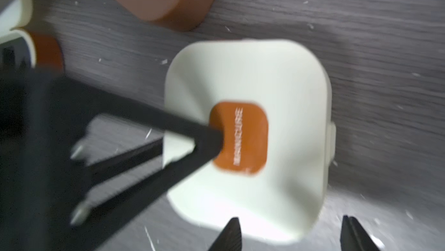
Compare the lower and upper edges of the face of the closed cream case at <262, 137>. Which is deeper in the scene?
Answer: lower
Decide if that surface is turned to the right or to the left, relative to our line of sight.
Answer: left
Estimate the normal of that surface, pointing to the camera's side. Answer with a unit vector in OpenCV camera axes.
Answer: [-0.55, 0.10, -0.83]
